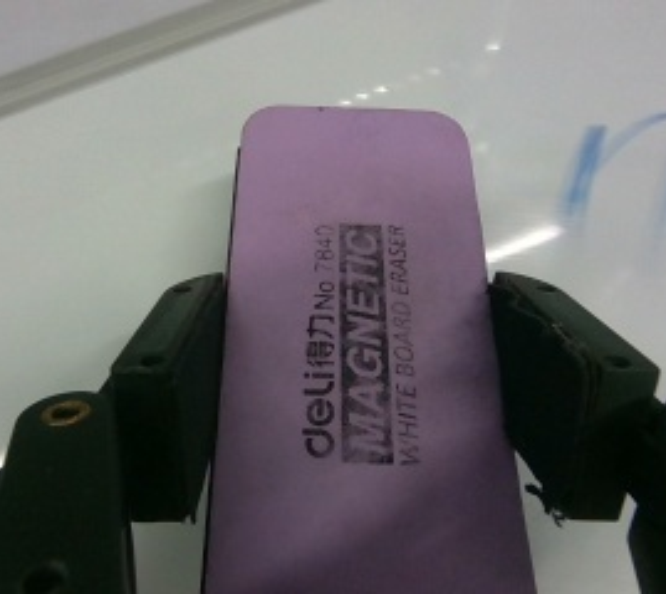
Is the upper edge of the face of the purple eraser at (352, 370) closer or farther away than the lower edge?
Farther away
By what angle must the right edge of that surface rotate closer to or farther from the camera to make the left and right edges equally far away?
Turn it 7 degrees closer to the camera
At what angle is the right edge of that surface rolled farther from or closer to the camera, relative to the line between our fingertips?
2 degrees farther
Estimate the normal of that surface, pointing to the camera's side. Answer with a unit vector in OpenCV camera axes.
[0.07, -0.42, -0.90]
